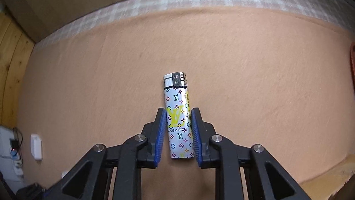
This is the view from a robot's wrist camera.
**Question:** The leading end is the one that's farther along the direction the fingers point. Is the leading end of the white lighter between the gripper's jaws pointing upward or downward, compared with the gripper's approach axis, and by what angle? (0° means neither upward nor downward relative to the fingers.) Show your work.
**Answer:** Ends: upper (173, 72); lower (183, 158)
Axis, lower to upper (right, down, forward): x=-0.11, y=-0.98, z=0.19
Fingers: x=0.00, y=-0.42, z=0.91
Result: 55° upward

